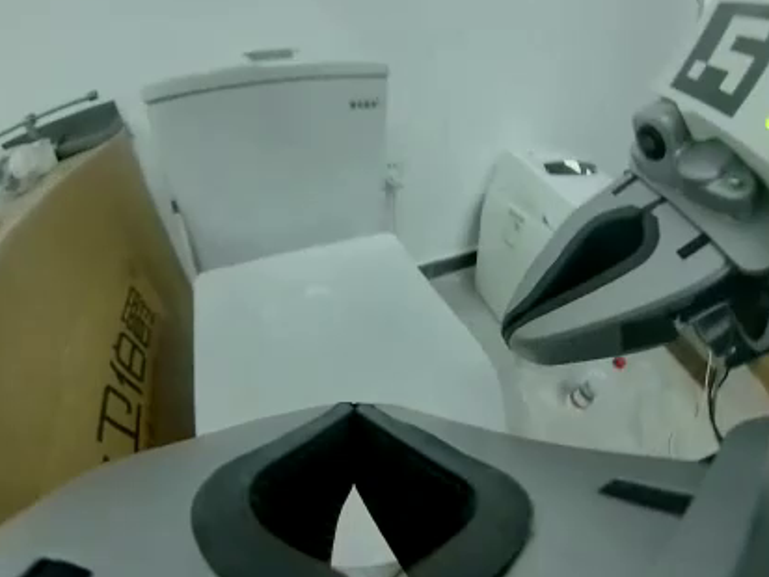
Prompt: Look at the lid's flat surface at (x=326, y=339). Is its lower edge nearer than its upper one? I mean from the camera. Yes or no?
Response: yes

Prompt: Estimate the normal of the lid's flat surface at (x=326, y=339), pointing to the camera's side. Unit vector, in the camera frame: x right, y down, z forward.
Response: (0.10, -0.65, -0.75)

